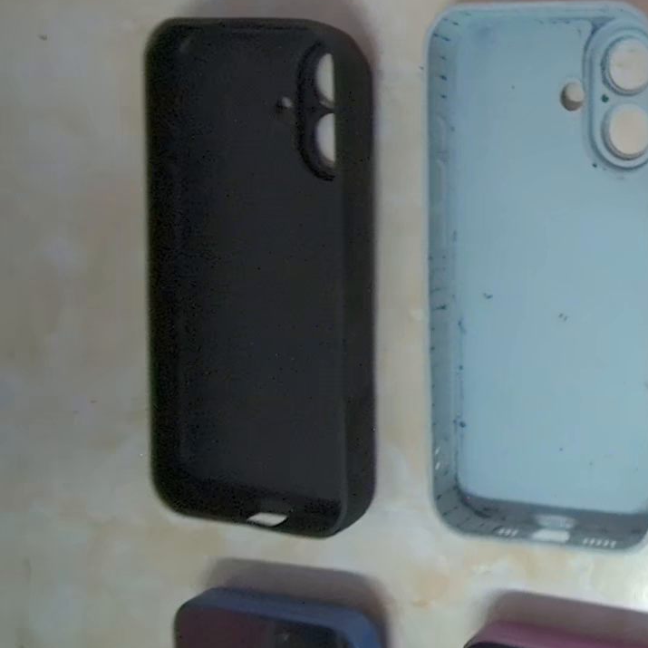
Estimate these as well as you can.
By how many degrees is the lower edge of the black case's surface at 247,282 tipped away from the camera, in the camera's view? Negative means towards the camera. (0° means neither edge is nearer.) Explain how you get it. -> Normal (right, down, forward): x=-0.71, y=0.15, z=-0.69
Result: 9
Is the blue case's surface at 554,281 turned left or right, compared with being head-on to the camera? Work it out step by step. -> Normal (right, down, forward): x=-0.73, y=0.15, z=-0.67
Result: left
